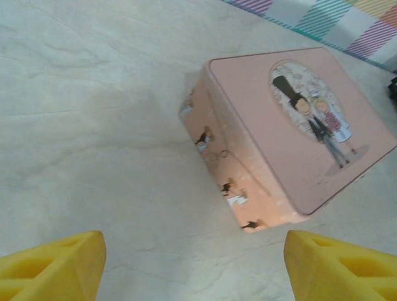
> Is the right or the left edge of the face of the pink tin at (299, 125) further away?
The right edge
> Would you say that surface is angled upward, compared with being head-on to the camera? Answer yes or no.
Yes
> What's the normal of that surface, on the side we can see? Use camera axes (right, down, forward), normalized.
x=0.41, y=-0.43, z=-0.81
